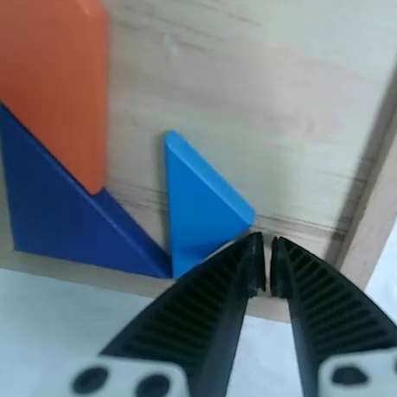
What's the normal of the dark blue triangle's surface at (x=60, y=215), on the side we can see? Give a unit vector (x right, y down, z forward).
[-0.27, 0.45, -0.85]
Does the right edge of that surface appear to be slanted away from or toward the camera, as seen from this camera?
toward the camera
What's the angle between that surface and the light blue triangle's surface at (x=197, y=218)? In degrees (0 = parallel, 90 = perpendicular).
4 deg
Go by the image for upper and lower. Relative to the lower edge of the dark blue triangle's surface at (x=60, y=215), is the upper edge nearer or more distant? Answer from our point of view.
nearer
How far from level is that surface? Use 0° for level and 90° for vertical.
3 deg
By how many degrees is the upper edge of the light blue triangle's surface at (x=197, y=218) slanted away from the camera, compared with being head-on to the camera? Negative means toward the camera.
-34
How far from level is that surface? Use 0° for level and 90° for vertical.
1 deg
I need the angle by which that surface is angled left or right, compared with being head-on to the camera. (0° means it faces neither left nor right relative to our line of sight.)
16 deg left
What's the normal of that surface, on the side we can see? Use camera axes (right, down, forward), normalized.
[-0.23, 0.50, -0.84]
